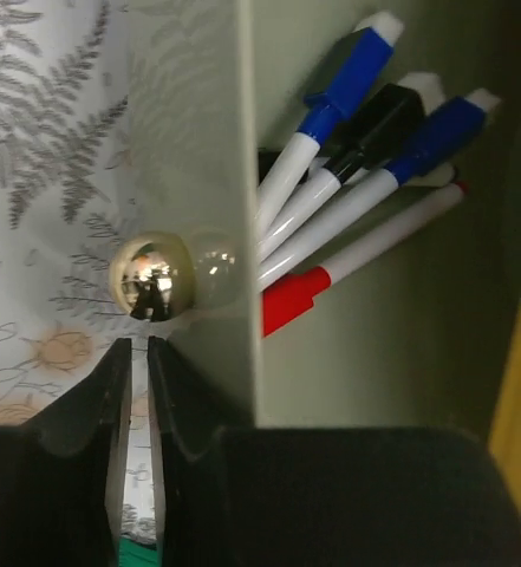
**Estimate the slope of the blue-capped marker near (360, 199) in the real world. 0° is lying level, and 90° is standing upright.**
6°

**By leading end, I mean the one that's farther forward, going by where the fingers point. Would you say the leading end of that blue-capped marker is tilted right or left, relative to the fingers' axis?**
right

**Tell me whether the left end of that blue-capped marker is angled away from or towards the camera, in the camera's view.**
towards the camera

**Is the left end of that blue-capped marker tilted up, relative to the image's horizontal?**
no

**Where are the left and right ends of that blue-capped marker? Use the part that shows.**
(255, 281) and (496, 96)

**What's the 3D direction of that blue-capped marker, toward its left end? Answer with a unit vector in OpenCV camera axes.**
x=-0.78, y=0.61, z=-0.15

